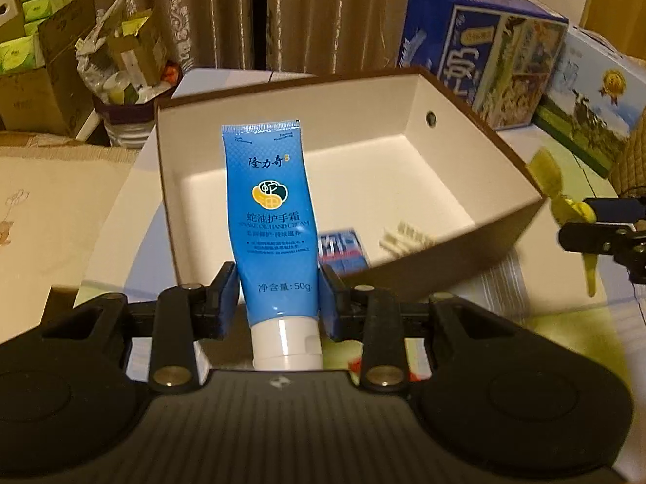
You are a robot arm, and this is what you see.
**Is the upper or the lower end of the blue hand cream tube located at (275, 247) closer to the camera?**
The lower end.

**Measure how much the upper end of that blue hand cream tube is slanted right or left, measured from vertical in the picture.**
Left by 6°.

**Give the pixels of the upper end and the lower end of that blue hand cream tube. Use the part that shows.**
(263, 121) and (288, 373)

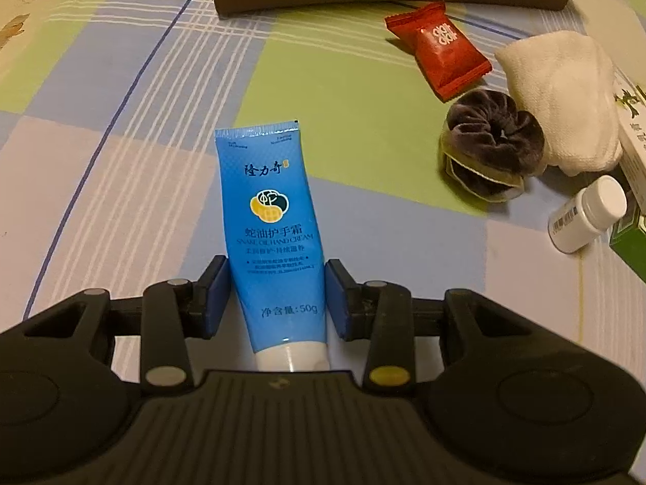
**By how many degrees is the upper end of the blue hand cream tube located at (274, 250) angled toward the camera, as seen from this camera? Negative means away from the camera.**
-6

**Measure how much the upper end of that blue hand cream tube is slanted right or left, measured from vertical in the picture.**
Left by 9°.

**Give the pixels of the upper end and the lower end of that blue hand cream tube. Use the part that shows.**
(255, 124) and (293, 375)

